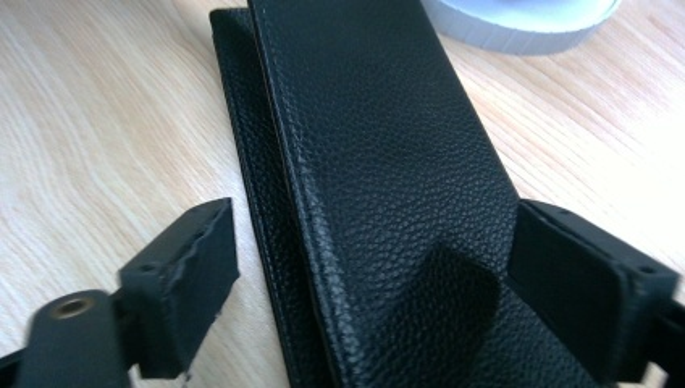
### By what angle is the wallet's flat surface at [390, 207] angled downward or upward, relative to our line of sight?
24 degrees up

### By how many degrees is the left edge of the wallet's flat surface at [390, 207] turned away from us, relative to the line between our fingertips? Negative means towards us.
-14

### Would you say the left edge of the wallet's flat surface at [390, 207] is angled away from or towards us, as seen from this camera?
Towards

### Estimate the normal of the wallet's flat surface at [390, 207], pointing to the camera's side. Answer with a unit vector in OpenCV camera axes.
x=0.26, y=-0.42, z=-0.87

